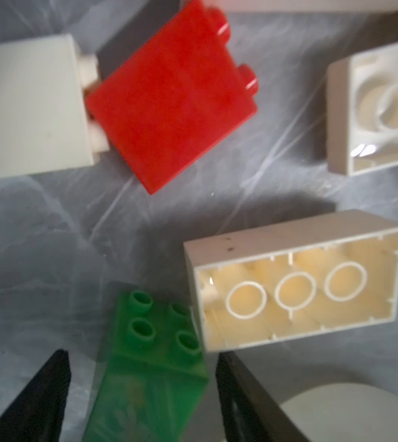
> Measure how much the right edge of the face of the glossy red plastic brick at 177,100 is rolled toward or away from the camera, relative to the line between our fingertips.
toward by 3 deg
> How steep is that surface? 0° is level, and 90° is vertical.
3 deg
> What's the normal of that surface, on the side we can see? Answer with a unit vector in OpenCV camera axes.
[0.16, 0.31, -0.94]
